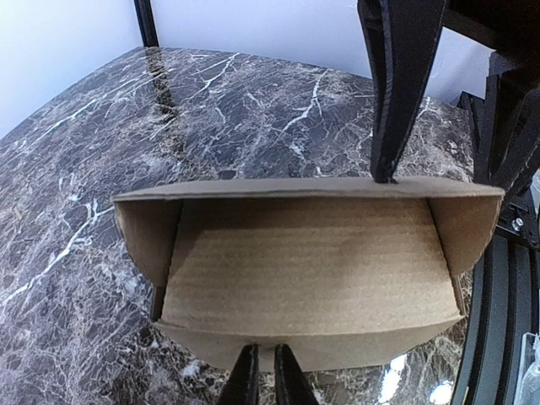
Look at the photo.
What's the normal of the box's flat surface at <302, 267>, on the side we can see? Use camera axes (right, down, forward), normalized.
x=-0.06, y=-0.52, z=-0.85

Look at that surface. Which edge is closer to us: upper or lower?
lower

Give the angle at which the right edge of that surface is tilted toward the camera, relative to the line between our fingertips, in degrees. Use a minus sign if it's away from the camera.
3

